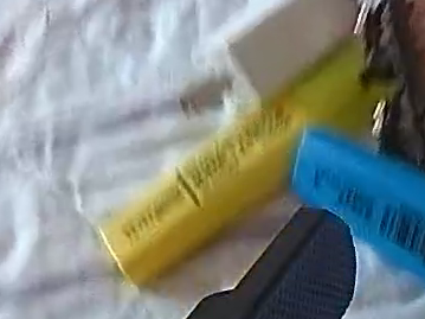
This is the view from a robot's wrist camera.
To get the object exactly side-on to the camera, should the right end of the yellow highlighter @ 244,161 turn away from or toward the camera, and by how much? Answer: turn it toward the camera by 6°
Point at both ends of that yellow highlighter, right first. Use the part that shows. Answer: 374,53 and 120,271
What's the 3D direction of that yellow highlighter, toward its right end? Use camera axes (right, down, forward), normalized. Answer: x=0.78, y=-0.62, z=0.06
